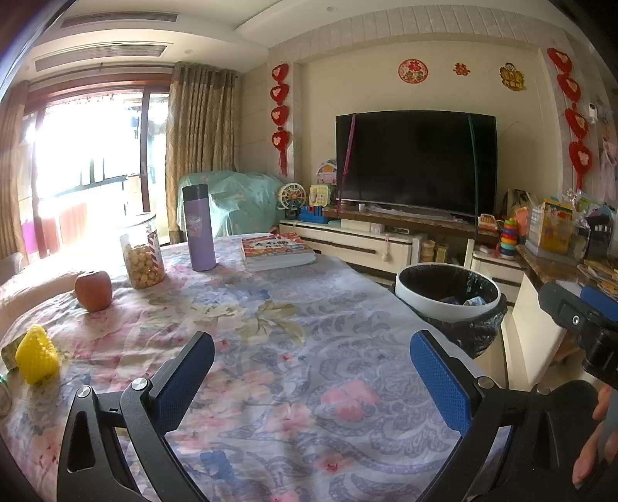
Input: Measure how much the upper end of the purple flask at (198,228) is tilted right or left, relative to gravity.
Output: 0 degrees
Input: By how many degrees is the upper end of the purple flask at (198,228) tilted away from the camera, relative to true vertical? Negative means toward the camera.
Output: 2
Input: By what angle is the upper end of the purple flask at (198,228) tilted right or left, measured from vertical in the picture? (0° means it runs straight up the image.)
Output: left by 7 degrees
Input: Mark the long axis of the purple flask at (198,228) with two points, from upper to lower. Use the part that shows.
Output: (194,184) and (204,271)
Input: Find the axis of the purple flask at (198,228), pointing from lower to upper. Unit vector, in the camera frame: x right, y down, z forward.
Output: x=-0.03, y=-0.97, z=-0.26
